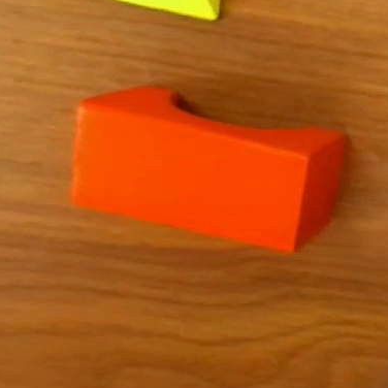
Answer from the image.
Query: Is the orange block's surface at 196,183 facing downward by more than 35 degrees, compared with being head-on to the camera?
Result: No
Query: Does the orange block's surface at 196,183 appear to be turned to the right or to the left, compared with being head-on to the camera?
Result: Left
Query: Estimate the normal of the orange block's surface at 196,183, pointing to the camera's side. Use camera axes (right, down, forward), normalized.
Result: x=-0.49, y=0.29, z=-0.82
